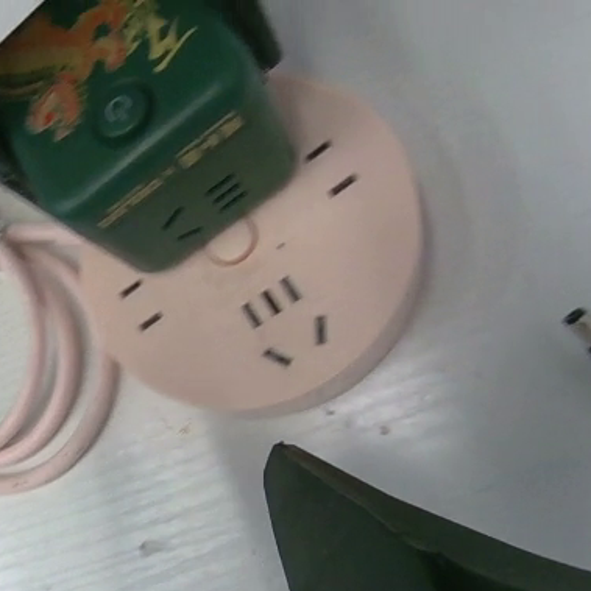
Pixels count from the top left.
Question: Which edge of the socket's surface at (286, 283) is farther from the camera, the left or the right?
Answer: Left.

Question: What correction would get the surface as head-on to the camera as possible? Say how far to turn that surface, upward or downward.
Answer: Turn it down by 9 deg.

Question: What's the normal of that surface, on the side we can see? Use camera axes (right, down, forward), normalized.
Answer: [-0.16, -0.15, -0.98]

